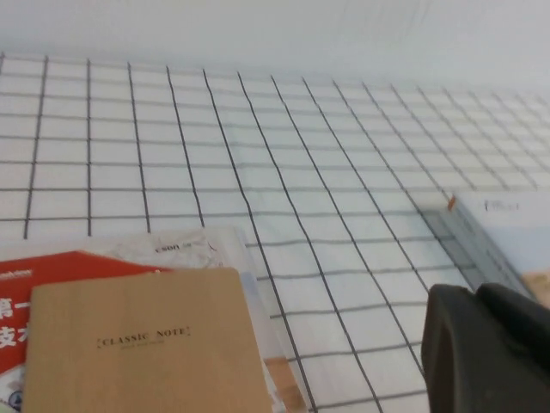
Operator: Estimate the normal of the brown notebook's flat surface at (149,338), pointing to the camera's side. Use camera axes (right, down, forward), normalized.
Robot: x=0.15, y=-0.74, z=-0.65
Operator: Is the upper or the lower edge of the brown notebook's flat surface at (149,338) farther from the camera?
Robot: Upper.
